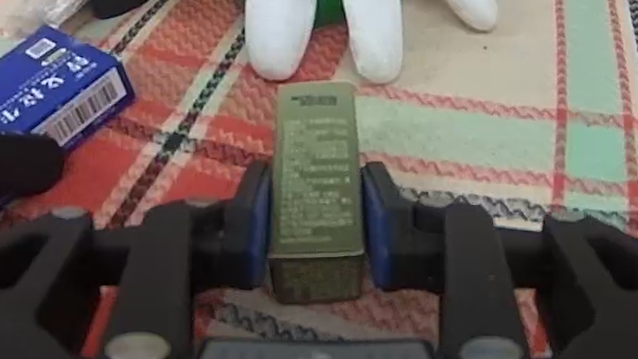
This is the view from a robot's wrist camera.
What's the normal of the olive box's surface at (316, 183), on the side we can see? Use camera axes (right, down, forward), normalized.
x=-0.09, y=-0.64, z=-0.76
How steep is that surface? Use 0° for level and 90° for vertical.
3°
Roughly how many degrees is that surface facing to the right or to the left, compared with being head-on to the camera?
7° left
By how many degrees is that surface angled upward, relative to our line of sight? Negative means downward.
40
